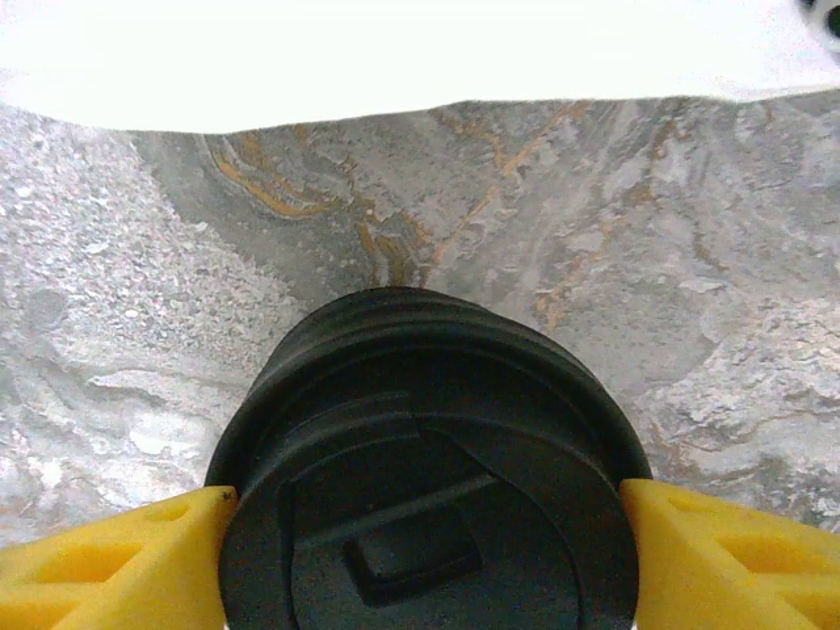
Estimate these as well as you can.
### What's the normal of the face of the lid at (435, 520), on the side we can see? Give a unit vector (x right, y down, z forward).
x=0.02, y=0.27, z=-0.96

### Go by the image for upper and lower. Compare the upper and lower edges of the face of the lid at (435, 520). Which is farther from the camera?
lower

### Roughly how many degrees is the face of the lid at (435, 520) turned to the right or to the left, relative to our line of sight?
4° right

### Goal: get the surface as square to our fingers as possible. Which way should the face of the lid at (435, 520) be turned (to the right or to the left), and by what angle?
turn it 1° left

